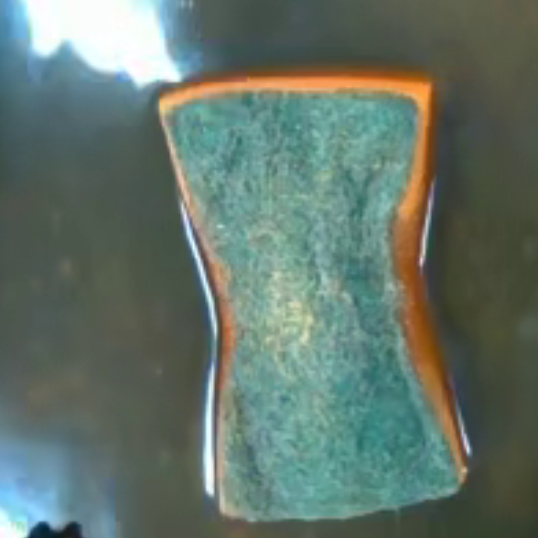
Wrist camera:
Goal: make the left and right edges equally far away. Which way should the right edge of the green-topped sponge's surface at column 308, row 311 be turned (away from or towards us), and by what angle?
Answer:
turn it 4 deg away from us
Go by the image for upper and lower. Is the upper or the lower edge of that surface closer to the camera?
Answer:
upper
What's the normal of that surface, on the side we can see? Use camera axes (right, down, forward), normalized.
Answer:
(-0.12, 0.20, -0.97)
